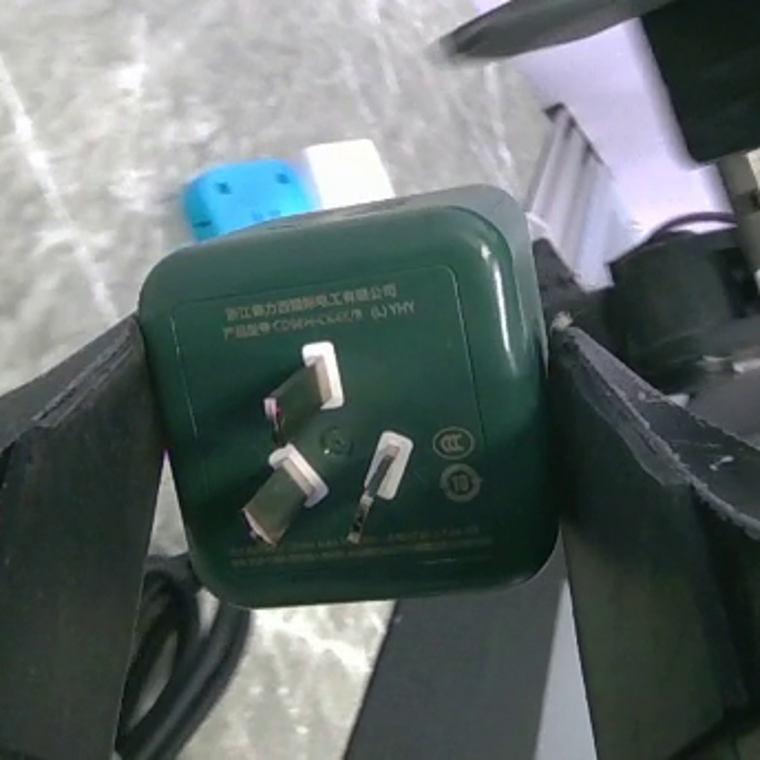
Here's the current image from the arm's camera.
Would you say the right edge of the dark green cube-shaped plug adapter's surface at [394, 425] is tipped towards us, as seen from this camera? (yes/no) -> Yes.
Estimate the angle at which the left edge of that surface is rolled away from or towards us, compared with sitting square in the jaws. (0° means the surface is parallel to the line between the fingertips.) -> Away by 7°.
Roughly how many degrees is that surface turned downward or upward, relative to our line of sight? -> Down by 16°.
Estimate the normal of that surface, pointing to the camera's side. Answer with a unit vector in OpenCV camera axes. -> [-0.16, 0.23, -0.96]
